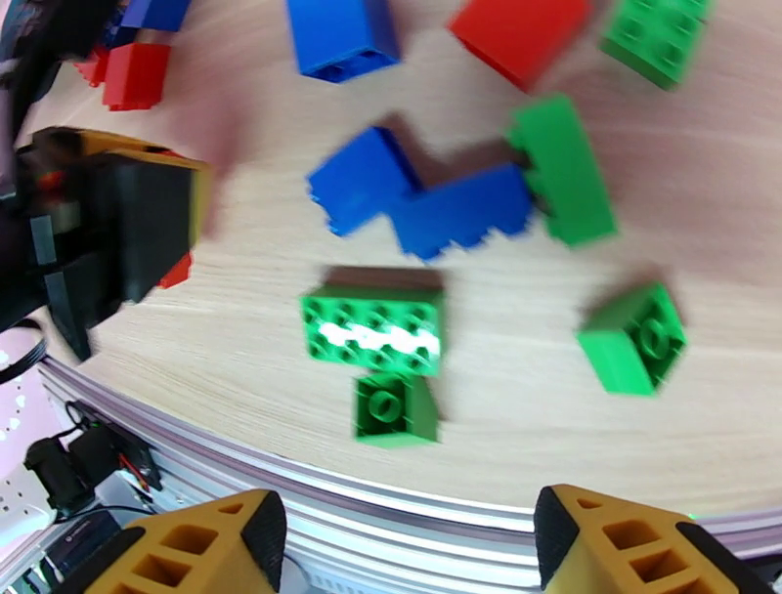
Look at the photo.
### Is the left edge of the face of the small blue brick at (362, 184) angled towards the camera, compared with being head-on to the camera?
No.

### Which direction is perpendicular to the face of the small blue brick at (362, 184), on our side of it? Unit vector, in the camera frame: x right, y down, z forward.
(-0.38, 0.30, -0.88)

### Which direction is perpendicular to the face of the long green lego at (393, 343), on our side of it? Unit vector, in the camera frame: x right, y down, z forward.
(-0.37, 0.26, -0.89)

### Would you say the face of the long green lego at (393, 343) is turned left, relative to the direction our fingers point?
Yes.

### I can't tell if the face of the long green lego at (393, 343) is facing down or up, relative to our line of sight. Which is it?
Down.

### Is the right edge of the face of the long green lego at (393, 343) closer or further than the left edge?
Closer.

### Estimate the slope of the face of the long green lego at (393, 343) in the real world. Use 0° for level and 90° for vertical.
3 degrees.

